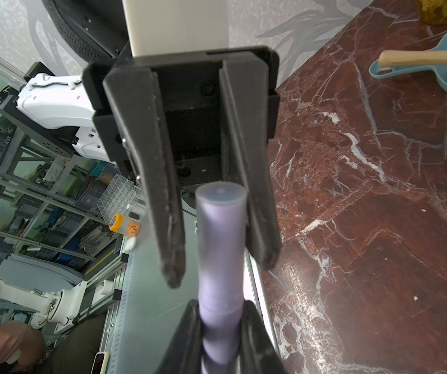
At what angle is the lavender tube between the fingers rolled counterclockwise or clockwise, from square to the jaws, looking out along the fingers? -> 1 degree clockwise
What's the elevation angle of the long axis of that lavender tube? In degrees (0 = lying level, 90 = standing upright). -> 36 degrees
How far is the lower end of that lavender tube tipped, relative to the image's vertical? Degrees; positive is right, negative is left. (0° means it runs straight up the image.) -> -1
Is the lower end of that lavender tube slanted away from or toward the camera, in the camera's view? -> away
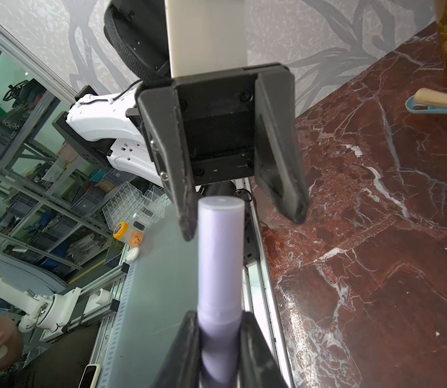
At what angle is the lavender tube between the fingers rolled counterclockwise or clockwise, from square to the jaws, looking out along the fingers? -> 1 degree counterclockwise
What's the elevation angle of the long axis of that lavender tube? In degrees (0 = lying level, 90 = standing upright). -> 39 degrees
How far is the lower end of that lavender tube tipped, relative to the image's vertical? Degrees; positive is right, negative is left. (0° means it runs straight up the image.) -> 0
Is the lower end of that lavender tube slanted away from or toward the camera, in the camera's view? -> away
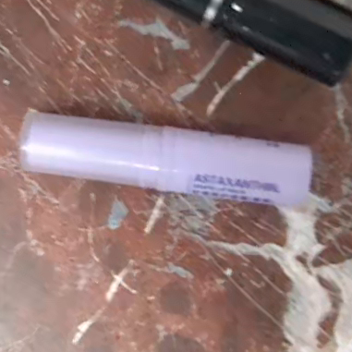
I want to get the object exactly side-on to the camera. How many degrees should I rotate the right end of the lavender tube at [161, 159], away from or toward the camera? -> turn it 3 degrees away from the camera
